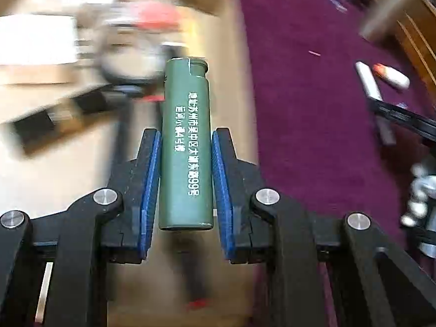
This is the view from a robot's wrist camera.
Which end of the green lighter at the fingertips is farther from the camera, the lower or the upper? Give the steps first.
Ends: upper (188, 57); lower (183, 231)
Axis, lower to upper (right, down, forward): [-0.01, -0.98, 0.21]
Result: upper

